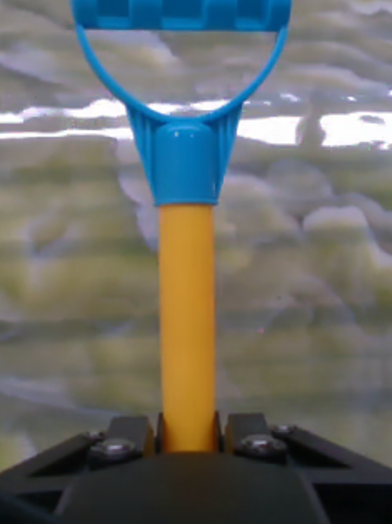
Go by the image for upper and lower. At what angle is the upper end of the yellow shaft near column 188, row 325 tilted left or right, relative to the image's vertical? left by 1 deg
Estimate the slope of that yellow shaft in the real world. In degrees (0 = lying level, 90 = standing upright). 19 deg
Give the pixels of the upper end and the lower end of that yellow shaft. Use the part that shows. column 186, row 205 and column 190, row 451
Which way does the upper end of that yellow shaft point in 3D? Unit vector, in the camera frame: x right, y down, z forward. (-0.02, -1.00, 0.00)
